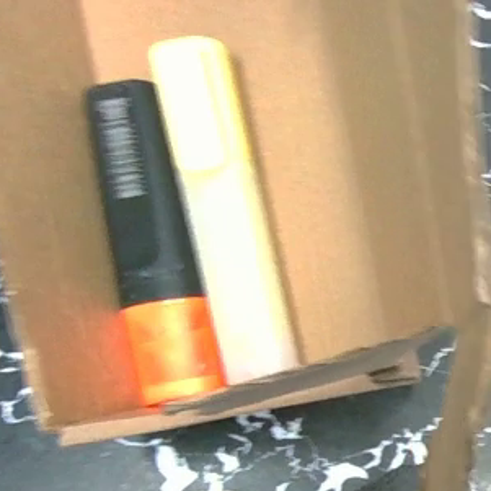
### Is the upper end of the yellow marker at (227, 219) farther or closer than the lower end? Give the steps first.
Ends: upper (185, 37); lower (265, 378)
Axis, lower to upper (right, down, forward): (-0.16, -0.95, 0.26)
Result: Farther

